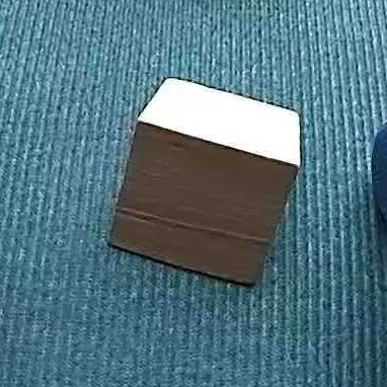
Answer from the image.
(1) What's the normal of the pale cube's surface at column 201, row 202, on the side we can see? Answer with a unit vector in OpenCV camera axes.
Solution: x=-0.15, y=0.48, z=-0.87
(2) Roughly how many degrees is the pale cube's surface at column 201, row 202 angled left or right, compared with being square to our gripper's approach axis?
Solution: Left by 12°
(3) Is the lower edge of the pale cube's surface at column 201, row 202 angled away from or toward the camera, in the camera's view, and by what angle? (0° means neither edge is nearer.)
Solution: Away by 30°
